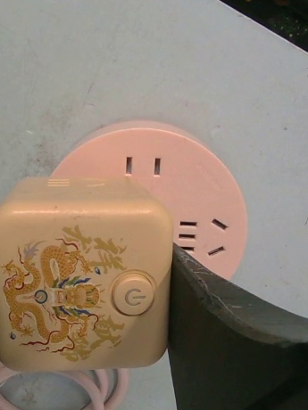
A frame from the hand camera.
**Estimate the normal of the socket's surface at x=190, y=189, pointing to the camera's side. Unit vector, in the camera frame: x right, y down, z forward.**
x=0.13, y=0.34, z=-0.93

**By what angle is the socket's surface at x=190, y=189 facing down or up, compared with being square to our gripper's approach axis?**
31 degrees up.

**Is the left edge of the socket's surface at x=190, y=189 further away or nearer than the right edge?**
Nearer.

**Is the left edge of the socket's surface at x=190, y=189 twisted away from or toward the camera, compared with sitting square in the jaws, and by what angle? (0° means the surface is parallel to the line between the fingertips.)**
2 degrees away.

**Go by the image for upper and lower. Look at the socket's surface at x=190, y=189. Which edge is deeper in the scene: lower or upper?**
Lower.

